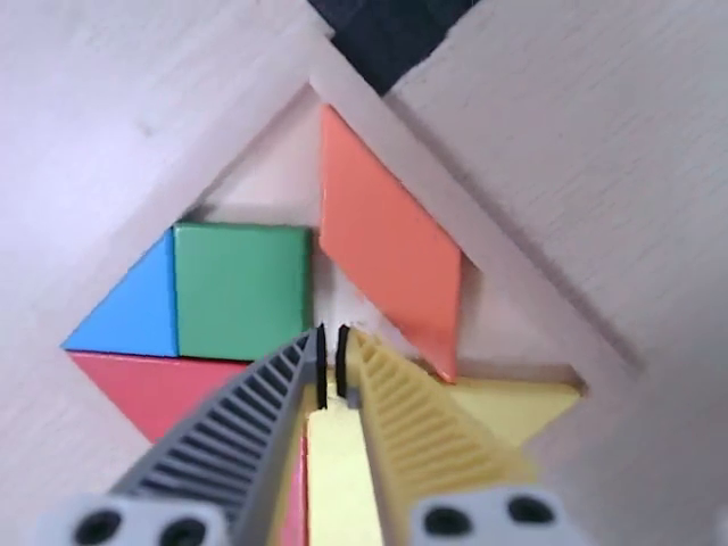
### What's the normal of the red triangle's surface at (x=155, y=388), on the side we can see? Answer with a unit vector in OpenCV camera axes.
(-0.12, 0.21, -0.97)

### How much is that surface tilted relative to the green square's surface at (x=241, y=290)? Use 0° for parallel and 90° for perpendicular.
3°

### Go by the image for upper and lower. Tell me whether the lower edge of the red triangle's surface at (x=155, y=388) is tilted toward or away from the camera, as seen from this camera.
away from the camera

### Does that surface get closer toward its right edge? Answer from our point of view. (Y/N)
Y

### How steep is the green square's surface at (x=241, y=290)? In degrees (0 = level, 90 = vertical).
0°

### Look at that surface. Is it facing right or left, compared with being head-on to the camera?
left

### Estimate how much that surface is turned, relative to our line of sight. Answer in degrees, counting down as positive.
12

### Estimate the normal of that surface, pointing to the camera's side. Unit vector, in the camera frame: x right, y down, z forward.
(-0.10, 0.16, -0.98)

